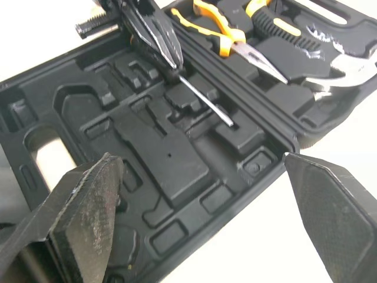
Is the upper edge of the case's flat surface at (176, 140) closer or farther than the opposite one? farther
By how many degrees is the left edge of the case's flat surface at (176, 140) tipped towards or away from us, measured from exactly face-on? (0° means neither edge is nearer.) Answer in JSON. {"direction": "away", "degrees": 6}
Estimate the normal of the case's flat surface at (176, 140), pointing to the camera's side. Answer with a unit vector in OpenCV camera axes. (-0.04, -0.41, -0.91)
